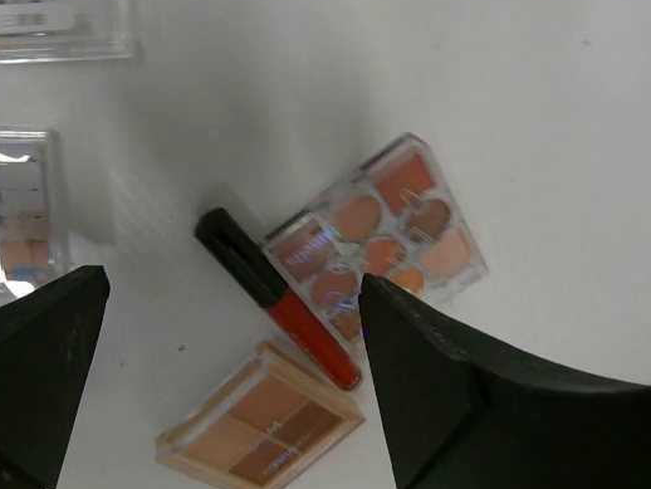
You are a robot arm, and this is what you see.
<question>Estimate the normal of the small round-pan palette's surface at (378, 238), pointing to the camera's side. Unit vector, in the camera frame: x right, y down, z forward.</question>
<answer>x=0.38, y=0.47, z=-0.79</answer>
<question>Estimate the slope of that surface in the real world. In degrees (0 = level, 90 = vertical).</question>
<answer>1°</answer>
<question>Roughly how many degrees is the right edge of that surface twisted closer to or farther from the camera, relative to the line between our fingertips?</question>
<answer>Farther from the camera by 15°</answer>
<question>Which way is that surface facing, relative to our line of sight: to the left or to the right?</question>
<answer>To the right</answer>
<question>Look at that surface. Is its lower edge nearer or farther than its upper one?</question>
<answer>Farther</answer>
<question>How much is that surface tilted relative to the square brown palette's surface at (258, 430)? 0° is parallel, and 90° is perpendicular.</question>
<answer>2°</answer>
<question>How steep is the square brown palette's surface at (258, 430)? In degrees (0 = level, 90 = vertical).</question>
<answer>1°</answer>
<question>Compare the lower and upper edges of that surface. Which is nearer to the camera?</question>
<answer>The upper edge</answer>
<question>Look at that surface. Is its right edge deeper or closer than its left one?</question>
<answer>Deeper</answer>
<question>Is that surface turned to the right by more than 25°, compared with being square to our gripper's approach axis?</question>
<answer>No</answer>
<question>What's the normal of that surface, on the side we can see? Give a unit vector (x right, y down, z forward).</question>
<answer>x=0.35, y=0.48, z=-0.80</answer>
